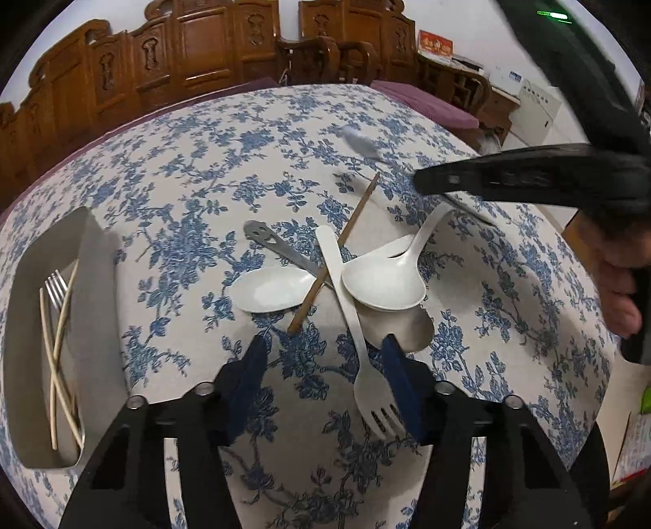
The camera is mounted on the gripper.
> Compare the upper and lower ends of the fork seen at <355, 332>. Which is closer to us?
Lower
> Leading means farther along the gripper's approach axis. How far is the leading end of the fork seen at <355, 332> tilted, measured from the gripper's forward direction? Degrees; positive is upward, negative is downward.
46
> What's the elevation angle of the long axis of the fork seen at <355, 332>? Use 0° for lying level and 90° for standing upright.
3 deg
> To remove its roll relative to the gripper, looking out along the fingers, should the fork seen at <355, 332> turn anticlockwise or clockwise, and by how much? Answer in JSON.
{"turn": "clockwise", "degrees": 19}
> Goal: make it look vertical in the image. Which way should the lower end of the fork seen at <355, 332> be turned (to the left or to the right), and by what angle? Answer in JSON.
{"turn": "left", "degrees": 17}
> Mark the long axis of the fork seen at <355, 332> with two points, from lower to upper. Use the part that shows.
<386, 439> and <322, 225>
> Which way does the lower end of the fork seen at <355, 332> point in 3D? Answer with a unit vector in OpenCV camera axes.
x=0.24, y=0.83, z=-0.51
